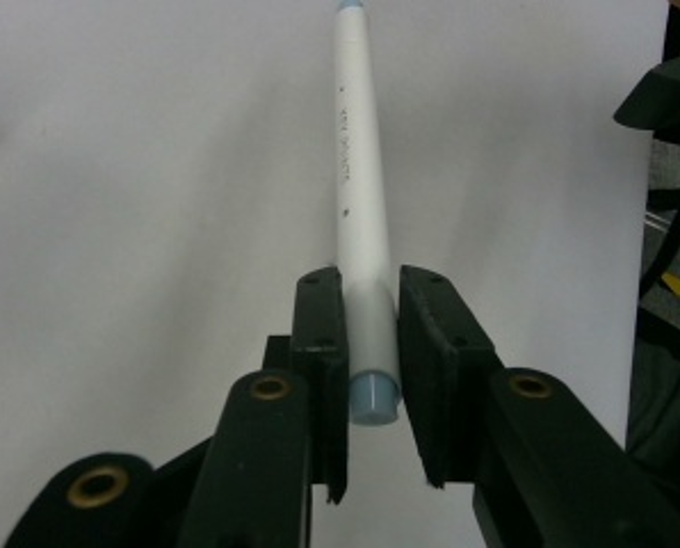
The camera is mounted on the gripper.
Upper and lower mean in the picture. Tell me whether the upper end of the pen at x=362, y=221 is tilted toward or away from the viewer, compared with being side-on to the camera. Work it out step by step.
Ends: upper x=349, y=0; lower x=374, y=426
Axis, lower to upper (right, down, forward): (-0.02, -0.86, 0.51)
Result: Away.
